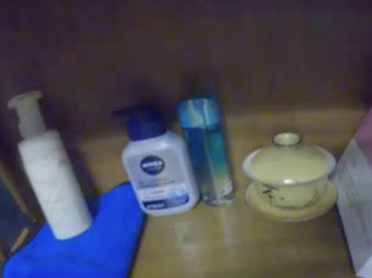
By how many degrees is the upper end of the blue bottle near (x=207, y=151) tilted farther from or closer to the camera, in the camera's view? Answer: Closer by 24°
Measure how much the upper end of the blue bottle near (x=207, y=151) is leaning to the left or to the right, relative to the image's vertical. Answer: Left by 14°
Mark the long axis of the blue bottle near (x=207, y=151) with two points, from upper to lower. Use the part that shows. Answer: (x=194, y=97) and (x=221, y=205)
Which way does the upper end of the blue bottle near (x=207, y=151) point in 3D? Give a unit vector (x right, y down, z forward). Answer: [-0.23, -0.90, -0.36]
